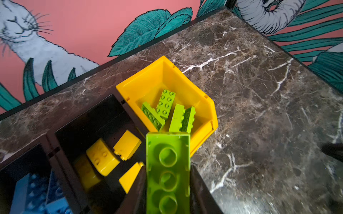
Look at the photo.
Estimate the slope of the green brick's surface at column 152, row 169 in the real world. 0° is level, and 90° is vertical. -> 17 degrees.
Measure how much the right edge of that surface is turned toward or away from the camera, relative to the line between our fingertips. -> Toward the camera by 2 degrees.
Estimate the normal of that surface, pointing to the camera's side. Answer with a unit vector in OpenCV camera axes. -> [0.01, -0.11, -0.99]
